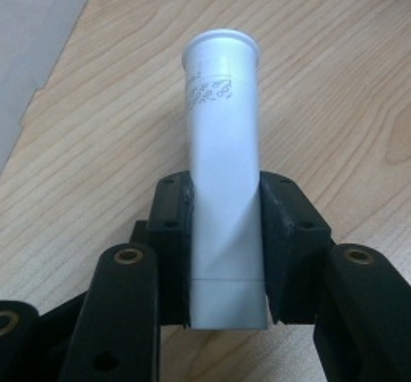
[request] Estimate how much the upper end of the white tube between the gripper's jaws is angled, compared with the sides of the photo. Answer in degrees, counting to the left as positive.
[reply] 2
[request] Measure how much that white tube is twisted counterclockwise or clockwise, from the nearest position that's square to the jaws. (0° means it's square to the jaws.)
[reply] 0°
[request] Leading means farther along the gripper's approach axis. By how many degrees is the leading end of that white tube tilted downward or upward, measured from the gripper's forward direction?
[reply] up by 61°
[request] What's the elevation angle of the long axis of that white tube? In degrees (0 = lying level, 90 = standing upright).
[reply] 13°
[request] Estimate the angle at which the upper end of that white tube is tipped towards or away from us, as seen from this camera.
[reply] away by 15°
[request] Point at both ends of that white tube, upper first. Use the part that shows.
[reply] (221,29) and (229,329)
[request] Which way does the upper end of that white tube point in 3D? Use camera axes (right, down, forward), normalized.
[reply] [-0.01, -0.98, 0.20]
